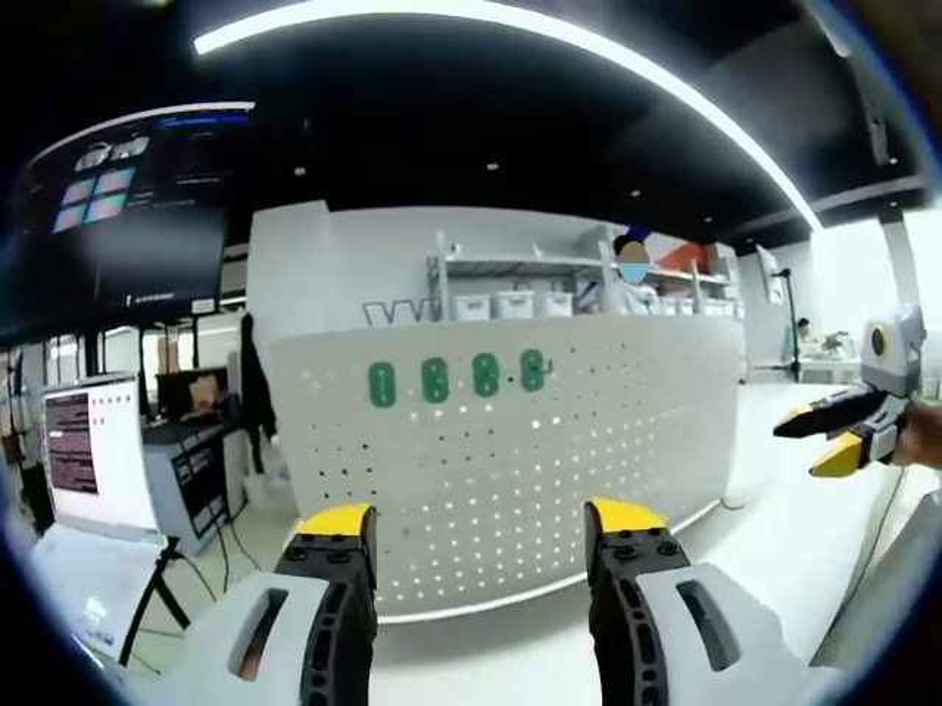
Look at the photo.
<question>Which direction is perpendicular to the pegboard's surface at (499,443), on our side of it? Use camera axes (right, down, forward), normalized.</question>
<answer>(0.23, -0.01, -0.97)</answer>
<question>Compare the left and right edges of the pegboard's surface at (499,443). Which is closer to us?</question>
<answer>the left edge</answer>
